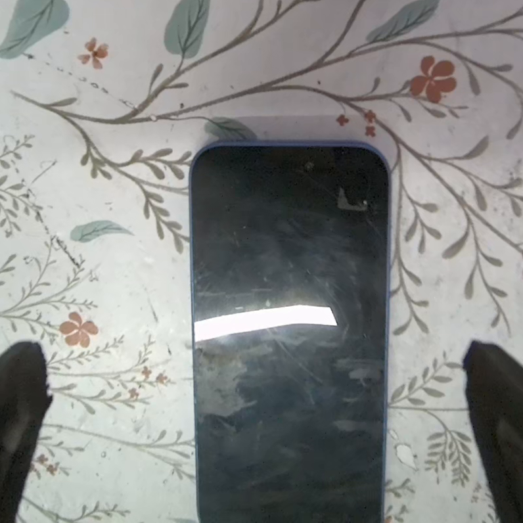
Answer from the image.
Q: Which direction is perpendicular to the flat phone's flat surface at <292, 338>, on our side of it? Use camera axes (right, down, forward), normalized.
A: (-0.04, 0.39, -0.92)
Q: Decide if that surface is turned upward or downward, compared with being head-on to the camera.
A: Downward
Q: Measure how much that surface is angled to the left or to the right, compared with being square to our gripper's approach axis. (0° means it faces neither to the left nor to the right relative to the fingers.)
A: 3 deg to the left
